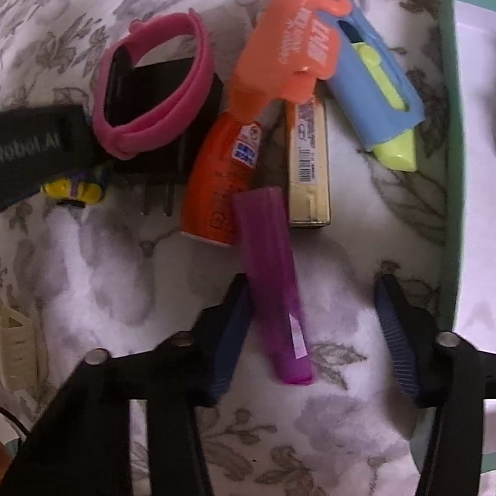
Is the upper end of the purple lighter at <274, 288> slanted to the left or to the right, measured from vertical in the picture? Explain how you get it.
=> Ends: upper <258, 188>; lower <293, 387>
Result: Left.
